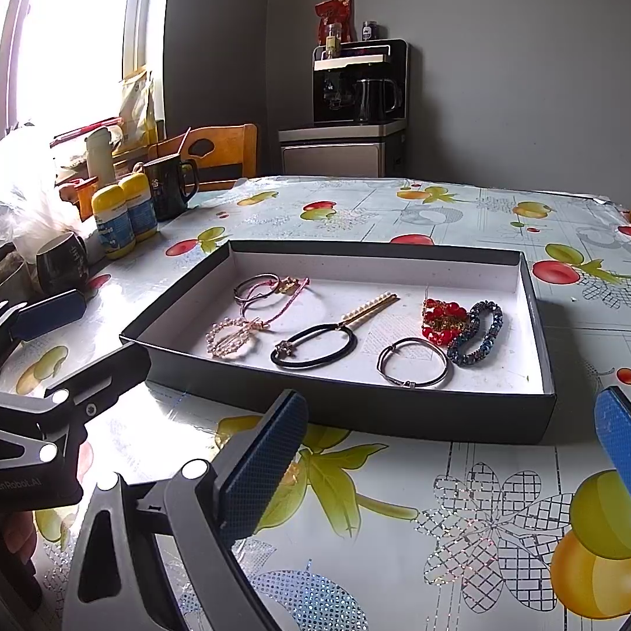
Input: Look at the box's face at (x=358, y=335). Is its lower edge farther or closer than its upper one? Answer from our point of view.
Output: closer
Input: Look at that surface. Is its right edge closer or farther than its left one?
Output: closer
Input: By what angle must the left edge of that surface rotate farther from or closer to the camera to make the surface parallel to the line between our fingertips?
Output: turn it 2 degrees farther from the camera
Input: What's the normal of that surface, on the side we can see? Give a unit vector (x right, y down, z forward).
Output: x=-0.17, y=-0.82, z=-0.55
